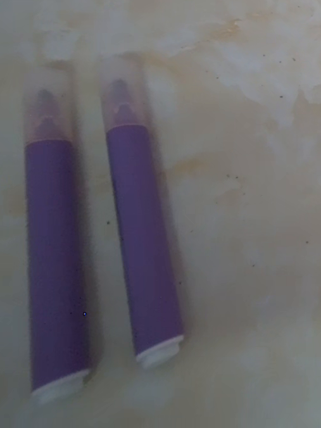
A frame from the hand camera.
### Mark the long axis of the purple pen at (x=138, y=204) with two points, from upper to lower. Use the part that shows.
(x=117, y=56) and (x=161, y=362)

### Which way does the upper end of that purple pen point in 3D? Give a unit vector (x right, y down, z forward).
[-0.21, -0.92, 0.32]

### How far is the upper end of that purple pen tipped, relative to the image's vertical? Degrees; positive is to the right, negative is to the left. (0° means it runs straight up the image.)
-8

